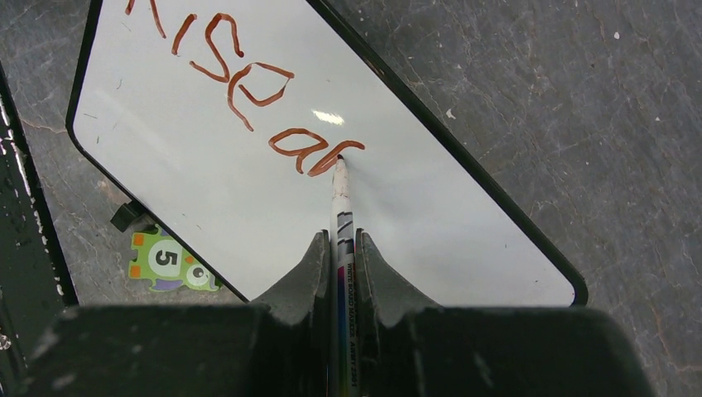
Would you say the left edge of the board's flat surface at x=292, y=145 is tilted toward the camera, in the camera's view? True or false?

False

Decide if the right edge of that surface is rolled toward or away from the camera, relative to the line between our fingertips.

Toward

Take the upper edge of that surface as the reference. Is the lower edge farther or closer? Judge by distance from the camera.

Farther

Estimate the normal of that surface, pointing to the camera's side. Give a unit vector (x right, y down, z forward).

[-0.35, 0.49, -0.80]

